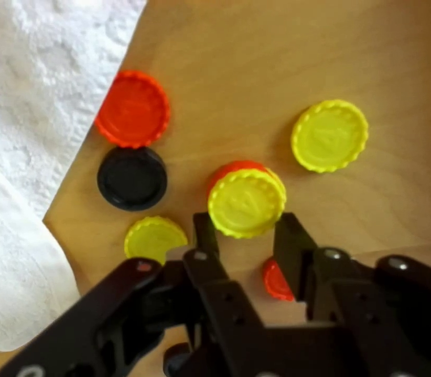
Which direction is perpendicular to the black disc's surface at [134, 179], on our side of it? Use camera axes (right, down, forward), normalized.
(0.04, 0.53, -0.85)

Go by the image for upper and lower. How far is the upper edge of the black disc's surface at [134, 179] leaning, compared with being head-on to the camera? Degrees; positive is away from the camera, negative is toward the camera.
-31

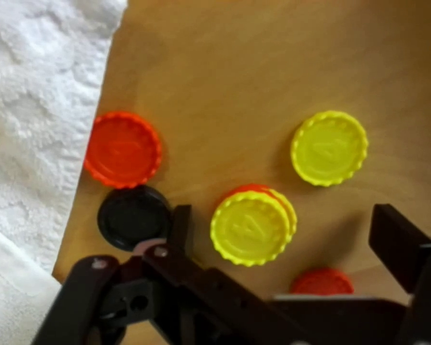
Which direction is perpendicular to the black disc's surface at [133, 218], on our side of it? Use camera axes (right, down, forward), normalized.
(0.04, 0.45, -0.89)

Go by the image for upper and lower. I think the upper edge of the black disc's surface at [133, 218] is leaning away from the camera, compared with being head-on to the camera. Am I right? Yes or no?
No.

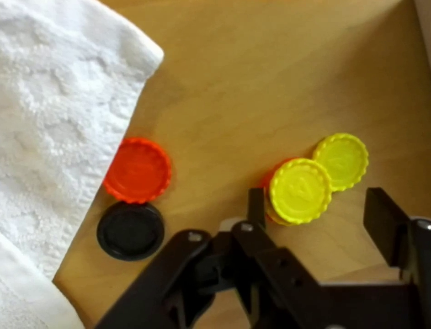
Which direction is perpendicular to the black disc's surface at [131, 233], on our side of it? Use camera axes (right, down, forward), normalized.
(0.06, 0.32, -0.94)

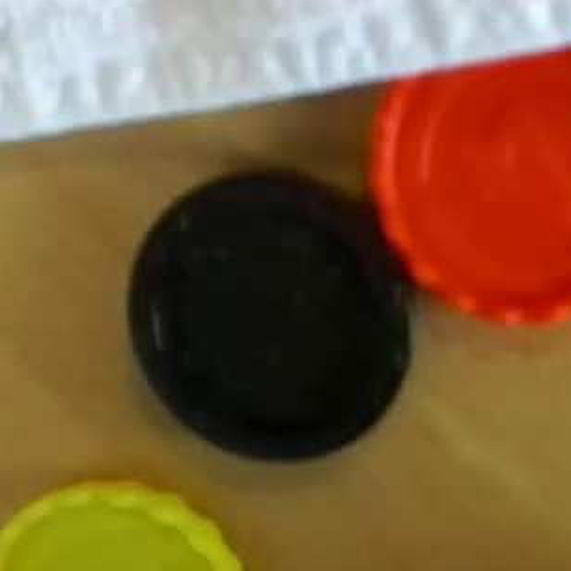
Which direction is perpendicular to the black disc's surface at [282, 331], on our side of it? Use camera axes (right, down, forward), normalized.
(-0.21, 0.15, -0.97)

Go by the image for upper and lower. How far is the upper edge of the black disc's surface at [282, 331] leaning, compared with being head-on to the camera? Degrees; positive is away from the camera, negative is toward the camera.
-11

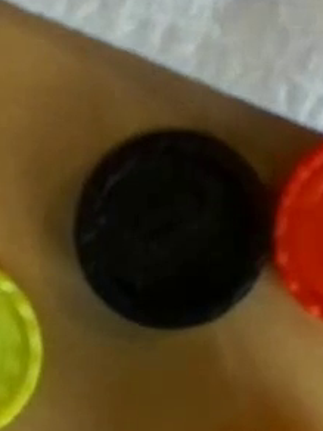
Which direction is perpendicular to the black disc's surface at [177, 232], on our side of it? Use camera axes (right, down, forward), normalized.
(0.06, 0.10, -0.99)

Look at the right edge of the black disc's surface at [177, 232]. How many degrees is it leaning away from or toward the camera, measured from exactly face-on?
4 degrees away.

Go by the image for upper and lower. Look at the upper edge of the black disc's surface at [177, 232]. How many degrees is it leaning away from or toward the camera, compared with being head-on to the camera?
7 degrees toward.

